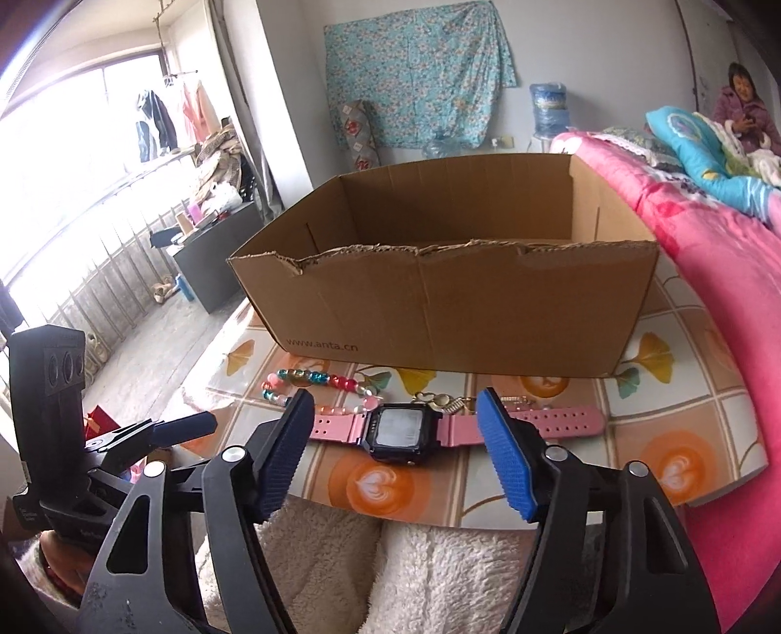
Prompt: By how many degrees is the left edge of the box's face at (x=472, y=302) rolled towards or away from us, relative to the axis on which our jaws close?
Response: Away by 15 degrees.

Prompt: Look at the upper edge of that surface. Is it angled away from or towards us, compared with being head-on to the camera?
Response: Towards.

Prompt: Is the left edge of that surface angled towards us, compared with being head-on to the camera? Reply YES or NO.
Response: NO

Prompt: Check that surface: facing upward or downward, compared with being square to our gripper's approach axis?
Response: Down.

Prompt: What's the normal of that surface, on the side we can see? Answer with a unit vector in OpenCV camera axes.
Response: [-0.27, 0.77, -0.58]

